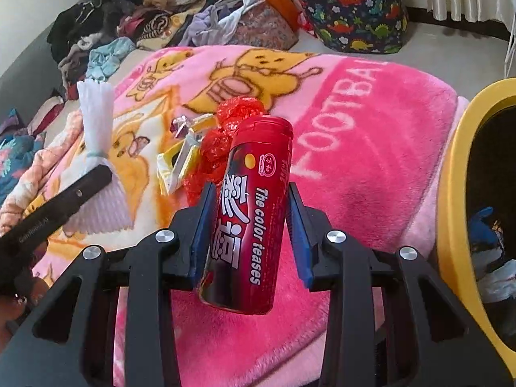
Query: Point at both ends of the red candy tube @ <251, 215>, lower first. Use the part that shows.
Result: <233, 313> and <267, 114>
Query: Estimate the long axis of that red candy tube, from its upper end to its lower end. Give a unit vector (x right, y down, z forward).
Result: [-0.15, 0.97, -0.21]
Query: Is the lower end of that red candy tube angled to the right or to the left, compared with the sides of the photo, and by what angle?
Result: 10° left
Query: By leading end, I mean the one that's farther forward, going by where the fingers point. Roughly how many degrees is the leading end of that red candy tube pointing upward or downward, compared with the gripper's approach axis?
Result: 48° up
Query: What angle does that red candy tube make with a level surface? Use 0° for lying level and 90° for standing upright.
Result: 15°
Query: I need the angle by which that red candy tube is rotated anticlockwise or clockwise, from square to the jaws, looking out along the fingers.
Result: 12° clockwise
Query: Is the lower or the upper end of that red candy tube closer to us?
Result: lower
